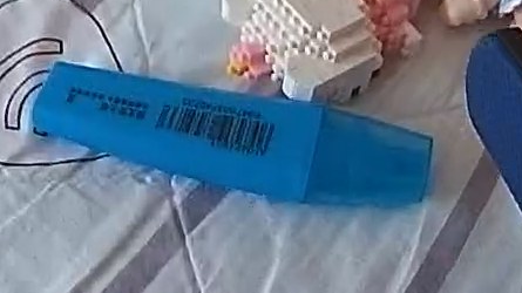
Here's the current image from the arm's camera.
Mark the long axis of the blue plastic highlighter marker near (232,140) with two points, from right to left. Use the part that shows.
(430,175) and (36,90)
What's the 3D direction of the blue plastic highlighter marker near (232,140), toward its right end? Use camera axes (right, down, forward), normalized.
x=0.97, y=0.22, z=-0.11
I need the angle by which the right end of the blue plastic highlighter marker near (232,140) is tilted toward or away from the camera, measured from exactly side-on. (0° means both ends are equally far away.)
Toward by 9 deg.
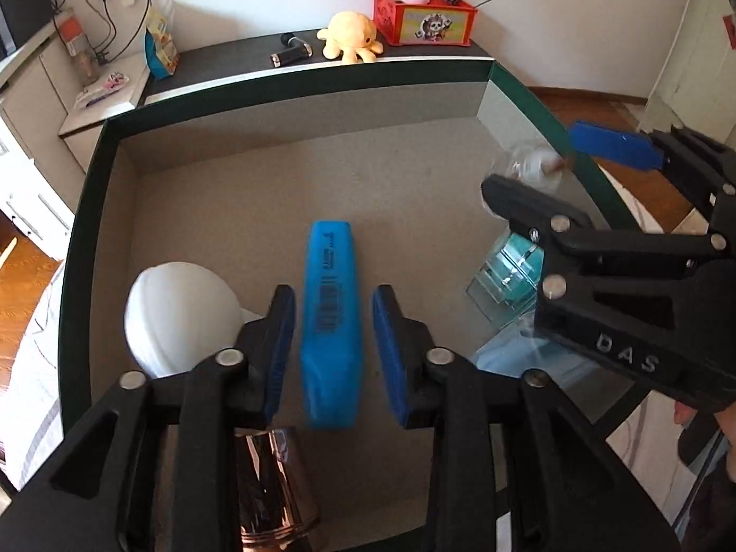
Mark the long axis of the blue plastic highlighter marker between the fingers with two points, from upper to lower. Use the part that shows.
(330,220) and (331,429)
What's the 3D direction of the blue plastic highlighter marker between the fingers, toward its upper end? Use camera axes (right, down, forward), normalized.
x=-0.07, y=-0.86, z=0.50
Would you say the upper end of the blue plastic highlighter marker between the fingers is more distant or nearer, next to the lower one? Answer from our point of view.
More distant.
